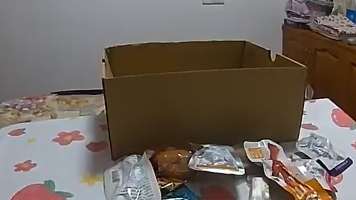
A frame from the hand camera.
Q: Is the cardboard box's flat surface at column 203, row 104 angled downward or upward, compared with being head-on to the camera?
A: down
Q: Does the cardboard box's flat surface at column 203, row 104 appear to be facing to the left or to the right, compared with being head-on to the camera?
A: right
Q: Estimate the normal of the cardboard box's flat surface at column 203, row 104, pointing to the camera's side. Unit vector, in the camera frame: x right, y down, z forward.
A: [0.22, 0.36, -0.91]
